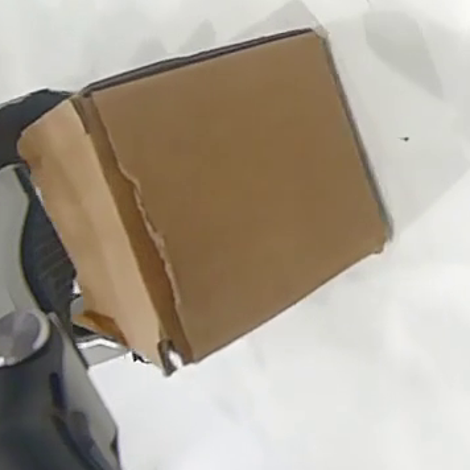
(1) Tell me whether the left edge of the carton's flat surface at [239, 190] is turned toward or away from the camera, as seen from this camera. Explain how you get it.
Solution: Normal (right, down, forward): [0.45, 0.13, -0.88]
Result: Toward.
